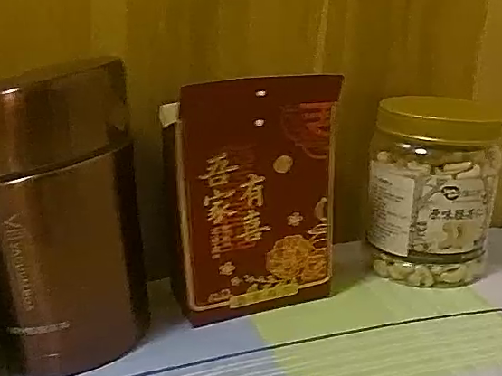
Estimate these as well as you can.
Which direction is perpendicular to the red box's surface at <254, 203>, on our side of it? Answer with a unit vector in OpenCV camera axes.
[0.33, 0.26, -0.91]
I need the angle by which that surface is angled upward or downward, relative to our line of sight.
down by 17 deg
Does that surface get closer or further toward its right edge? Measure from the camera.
further
